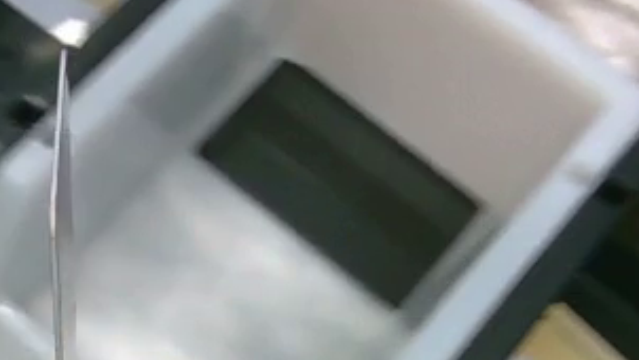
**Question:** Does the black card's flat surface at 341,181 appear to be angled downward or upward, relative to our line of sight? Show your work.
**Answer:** Normal (right, down, forward): x=0.19, y=-0.39, z=-0.90
Result: Up

